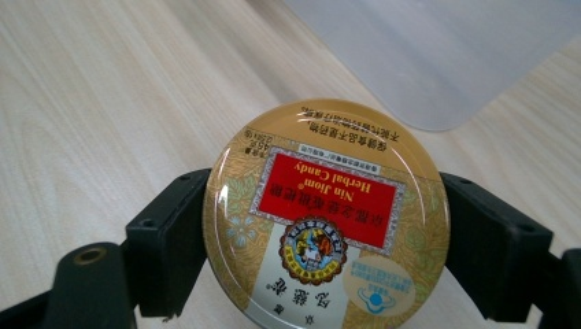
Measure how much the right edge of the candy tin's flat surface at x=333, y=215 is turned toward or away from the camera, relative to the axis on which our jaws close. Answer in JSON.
{"direction": "toward", "degrees": 1}
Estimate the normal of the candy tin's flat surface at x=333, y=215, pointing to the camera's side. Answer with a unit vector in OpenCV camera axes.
[-0.01, -0.20, -0.98]
